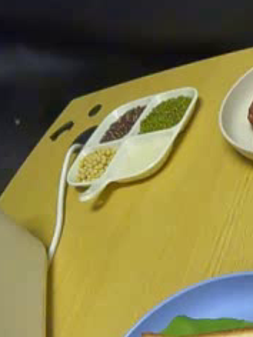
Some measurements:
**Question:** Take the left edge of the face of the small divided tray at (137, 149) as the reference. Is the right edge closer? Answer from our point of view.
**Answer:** yes

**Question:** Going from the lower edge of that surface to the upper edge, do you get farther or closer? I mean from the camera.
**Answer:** farther

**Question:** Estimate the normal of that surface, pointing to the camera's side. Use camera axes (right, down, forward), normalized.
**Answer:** (-0.56, -0.67, -0.48)

